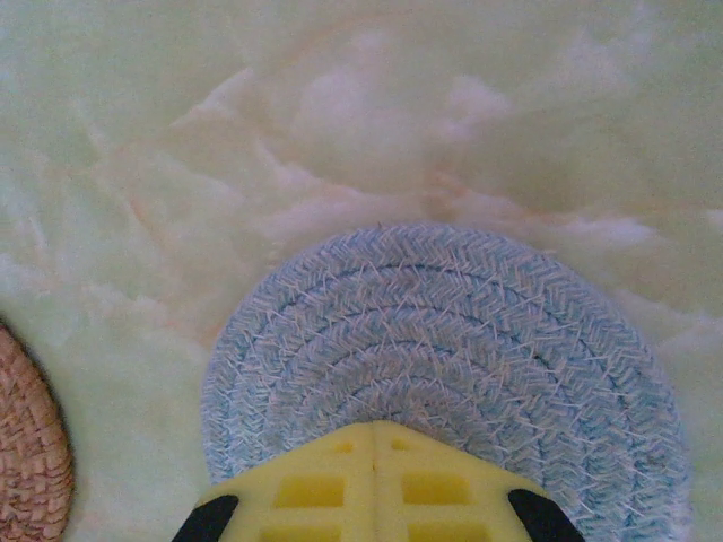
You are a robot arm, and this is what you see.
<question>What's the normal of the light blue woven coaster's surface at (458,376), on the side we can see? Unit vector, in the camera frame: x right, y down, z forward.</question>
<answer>(-0.23, 0.19, -0.96)</answer>
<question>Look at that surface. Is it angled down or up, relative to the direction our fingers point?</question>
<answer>up</answer>
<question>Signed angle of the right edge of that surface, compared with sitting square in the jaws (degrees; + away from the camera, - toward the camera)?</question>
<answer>-12</answer>
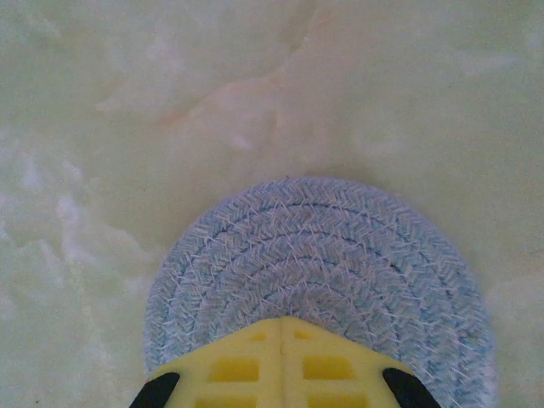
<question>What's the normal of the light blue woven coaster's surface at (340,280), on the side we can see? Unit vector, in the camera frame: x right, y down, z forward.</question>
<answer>(-0.17, 0.03, -0.99)</answer>
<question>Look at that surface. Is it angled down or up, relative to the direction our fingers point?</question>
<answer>up</answer>
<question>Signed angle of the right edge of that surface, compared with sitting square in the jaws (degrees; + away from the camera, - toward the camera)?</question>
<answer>-9</answer>
